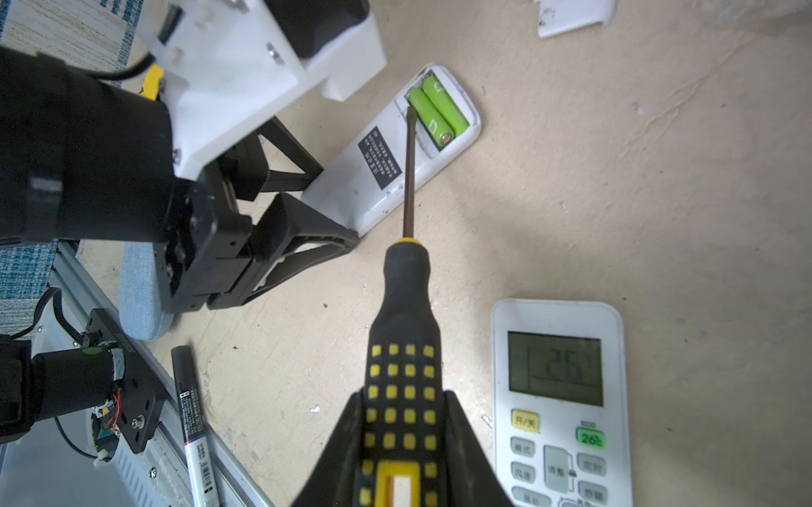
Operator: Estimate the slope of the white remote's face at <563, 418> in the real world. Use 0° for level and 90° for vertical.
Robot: 1°
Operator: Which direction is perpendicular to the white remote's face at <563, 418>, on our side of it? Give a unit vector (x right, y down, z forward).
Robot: [-0.46, -0.10, -0.88]
